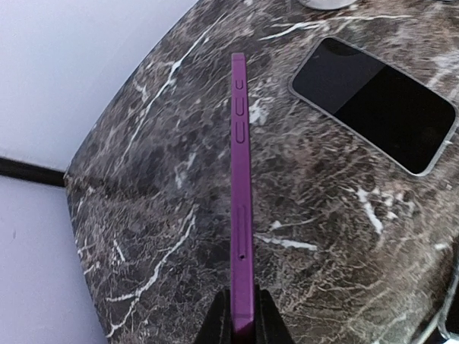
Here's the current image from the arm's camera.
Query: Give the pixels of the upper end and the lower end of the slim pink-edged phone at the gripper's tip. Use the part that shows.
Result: 239,53 and 242,337
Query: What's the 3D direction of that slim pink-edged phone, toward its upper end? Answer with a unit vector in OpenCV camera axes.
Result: [0.01, -0.89, 0.47]
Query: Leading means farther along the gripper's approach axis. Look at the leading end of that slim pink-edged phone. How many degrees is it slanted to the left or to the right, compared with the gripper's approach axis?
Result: 1° right
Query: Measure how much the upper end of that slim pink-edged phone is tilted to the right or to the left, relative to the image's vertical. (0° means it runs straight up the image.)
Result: 1° left
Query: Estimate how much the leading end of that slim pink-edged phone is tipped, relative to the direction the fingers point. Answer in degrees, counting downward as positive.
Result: -36
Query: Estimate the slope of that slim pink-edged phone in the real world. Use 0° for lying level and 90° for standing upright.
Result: 13°
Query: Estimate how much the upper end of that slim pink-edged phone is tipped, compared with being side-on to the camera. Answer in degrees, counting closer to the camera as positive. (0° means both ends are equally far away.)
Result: -31
